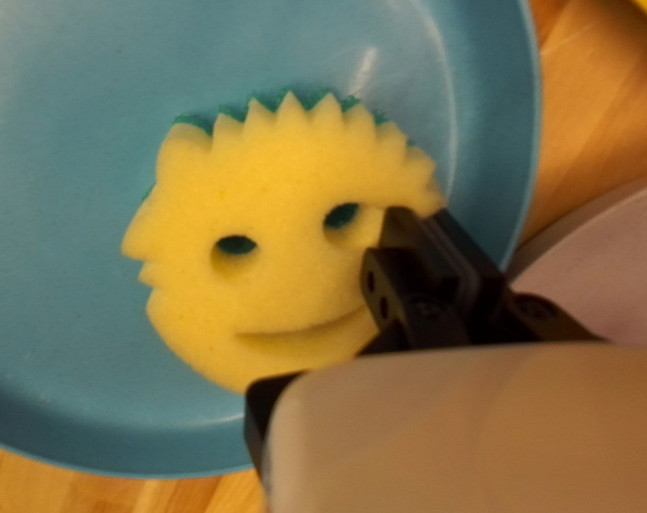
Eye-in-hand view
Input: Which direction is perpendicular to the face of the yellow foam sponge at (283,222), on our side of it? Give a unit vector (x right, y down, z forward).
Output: [0.18, 0.41, -0.89]
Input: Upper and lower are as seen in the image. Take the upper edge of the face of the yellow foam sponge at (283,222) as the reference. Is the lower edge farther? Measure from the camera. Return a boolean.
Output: true
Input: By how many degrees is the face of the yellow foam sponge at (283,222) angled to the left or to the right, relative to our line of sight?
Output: 7° right
